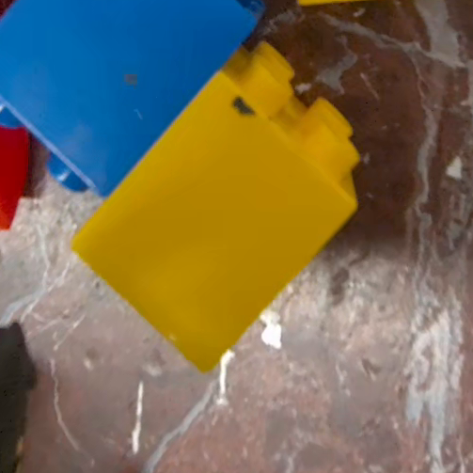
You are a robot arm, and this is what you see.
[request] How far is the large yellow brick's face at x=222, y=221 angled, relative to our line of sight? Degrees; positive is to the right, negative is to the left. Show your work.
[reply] Normal (right, down, forward): (-0.12, 0.41, -0.91)
Result: -9
